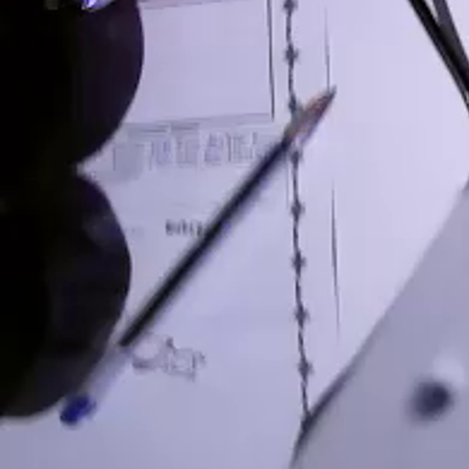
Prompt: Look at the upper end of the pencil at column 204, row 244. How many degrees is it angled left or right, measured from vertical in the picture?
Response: 38 degrees right

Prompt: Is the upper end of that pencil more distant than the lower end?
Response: no

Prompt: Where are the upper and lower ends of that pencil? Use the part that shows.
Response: column 329, row 90 and column 65, row 423

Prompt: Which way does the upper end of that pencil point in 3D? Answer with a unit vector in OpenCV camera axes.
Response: (0.45, -0.64, -0.62)

